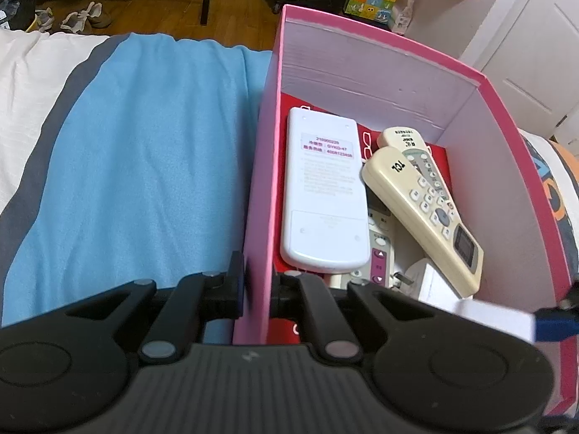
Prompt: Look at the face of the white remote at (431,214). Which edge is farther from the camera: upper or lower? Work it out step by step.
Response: Normal (right, down, forward): x=0.44, y=-0.51, z=-0.73
Result: the upper edge

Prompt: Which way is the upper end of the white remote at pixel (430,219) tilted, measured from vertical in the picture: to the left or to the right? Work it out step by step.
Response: Ends: upper (373,154); lower (480,287)
Result: to the left

